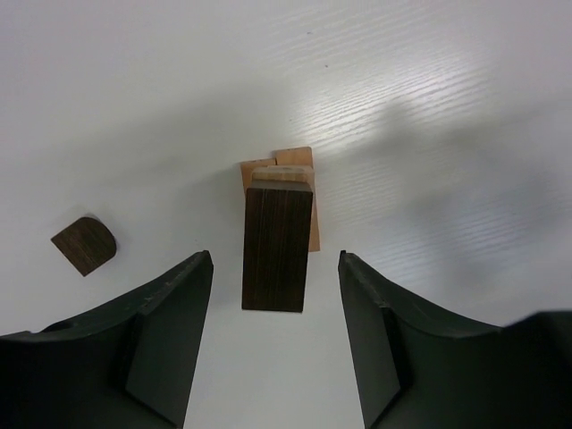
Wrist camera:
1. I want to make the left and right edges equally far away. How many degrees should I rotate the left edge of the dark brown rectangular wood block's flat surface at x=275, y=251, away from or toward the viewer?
Turn it 4 deg toward the viewer.
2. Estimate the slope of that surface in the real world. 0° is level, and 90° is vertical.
2 deg.
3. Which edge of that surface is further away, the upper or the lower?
Lower.
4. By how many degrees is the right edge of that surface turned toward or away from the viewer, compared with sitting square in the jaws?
2 deg toward.
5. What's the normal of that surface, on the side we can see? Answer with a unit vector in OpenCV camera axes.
[-0.03, 0.23, -0.97]
